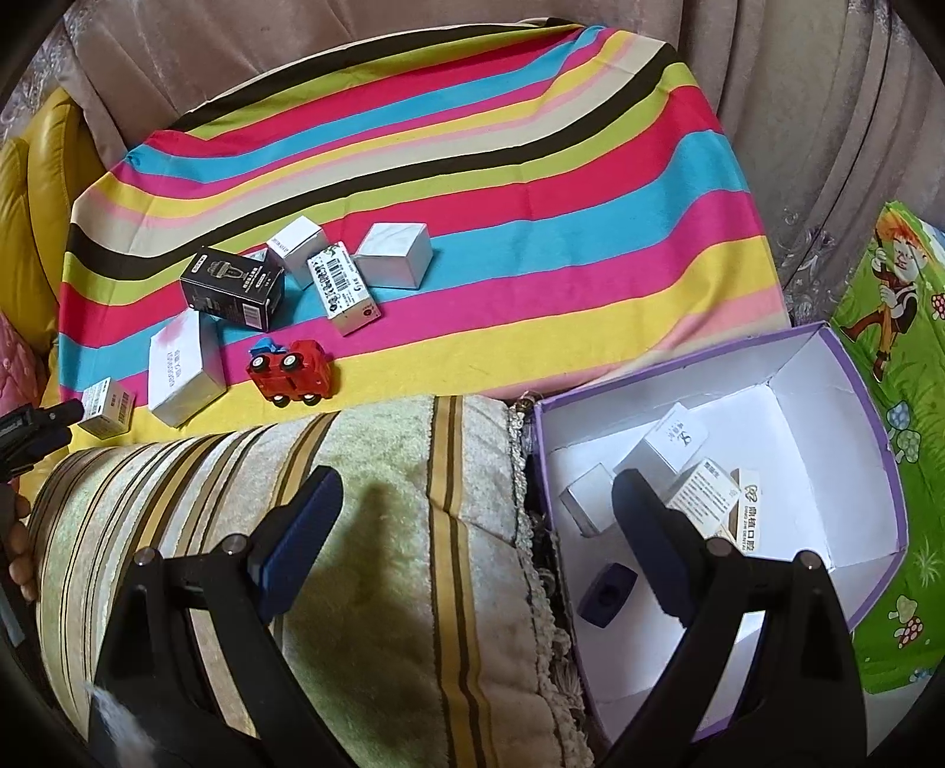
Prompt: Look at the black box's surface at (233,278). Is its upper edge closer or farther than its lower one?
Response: farther

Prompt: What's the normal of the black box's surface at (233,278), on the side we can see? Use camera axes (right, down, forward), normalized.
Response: (0.38, -0.43, -0.82)

